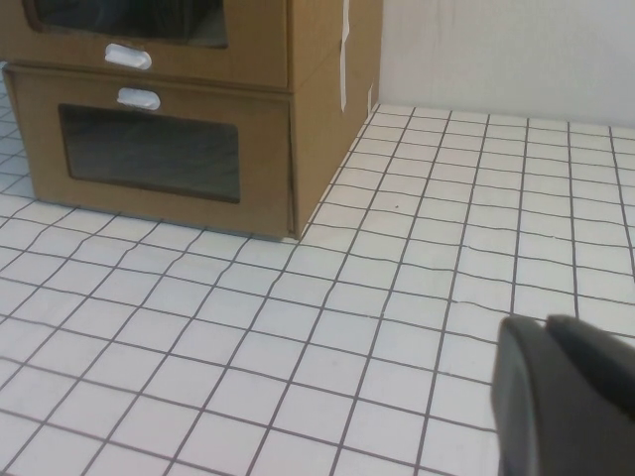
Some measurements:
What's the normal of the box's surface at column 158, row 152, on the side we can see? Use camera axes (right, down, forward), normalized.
[-0.28, 0.55, -0.79]
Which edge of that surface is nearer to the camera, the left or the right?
The right edge.
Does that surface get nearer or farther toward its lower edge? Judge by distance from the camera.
Farther.
